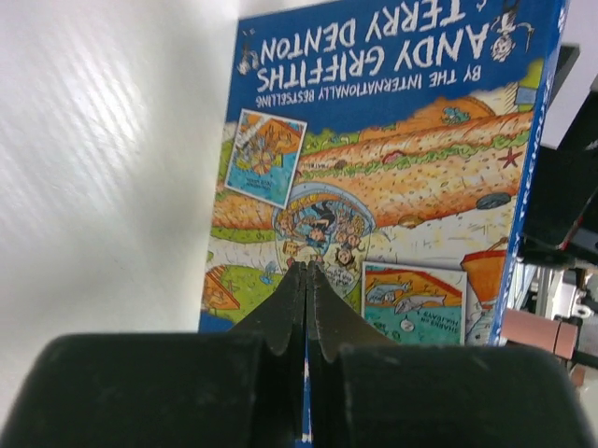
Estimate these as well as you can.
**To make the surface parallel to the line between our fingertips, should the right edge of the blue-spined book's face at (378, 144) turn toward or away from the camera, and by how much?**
Turn it 27° away from the camera

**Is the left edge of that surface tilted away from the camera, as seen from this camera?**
Yep

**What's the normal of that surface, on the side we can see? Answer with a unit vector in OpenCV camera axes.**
(-0.49, 0.02, -0.87)

